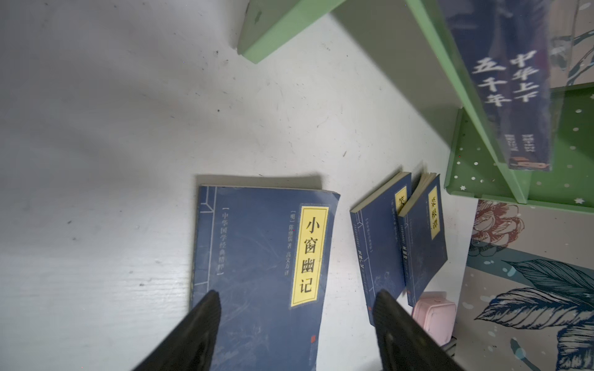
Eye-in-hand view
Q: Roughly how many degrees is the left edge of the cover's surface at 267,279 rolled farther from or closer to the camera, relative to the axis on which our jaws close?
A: closer by 32°
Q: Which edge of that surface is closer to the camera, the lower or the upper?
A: upper
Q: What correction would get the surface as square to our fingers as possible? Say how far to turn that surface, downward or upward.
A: turn it down by 20°
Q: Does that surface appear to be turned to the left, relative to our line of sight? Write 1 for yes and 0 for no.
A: 0
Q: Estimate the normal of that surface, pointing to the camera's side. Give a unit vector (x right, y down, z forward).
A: [0.54, 0.12, -0.83]
